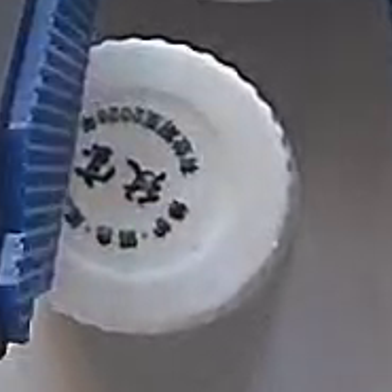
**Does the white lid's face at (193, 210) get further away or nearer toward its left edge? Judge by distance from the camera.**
further away

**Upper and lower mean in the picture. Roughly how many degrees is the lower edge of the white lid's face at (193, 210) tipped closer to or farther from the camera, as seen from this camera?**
0°

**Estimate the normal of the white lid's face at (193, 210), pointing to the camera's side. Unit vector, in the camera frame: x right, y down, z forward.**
(-0.15, -0.02, -0.99)

